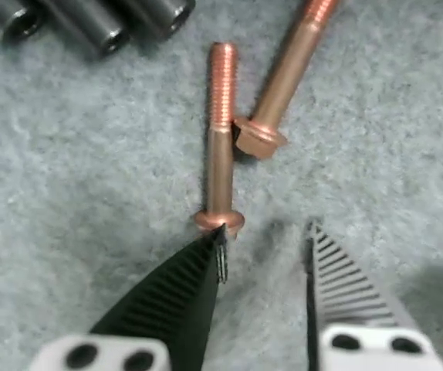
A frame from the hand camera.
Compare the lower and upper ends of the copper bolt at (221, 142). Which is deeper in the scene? lower
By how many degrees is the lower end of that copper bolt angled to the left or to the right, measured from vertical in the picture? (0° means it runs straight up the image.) left by 2 degrees
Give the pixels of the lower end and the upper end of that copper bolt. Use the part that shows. (217, 235) and (224, 43)
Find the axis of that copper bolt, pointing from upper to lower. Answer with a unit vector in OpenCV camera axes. [-0.04, 0.94, 0.33]
